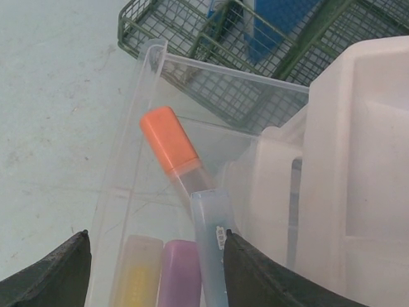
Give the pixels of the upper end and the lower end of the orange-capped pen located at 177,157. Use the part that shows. 151,110 and 203,203
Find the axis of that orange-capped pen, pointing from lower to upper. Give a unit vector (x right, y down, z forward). [-0.49, -0.85, 0.21]
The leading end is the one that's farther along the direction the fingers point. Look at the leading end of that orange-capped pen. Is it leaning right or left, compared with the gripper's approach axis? left
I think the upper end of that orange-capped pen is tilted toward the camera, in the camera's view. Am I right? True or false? false
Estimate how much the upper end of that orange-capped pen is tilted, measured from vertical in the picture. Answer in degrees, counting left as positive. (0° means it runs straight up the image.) 29
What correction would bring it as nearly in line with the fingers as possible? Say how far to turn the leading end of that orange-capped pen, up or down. turn it 28° down
